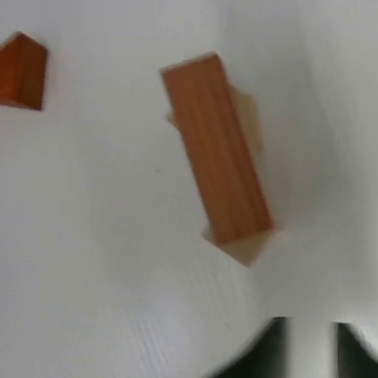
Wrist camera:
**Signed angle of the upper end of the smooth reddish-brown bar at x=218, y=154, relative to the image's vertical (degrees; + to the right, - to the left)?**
-18

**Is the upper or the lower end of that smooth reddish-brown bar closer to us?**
Lower.

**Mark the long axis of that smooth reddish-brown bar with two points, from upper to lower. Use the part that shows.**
x=188, y=59 and x=245, y=238

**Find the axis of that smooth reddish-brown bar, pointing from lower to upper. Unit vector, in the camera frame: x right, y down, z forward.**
(-0.29, -0.95, 0.16)

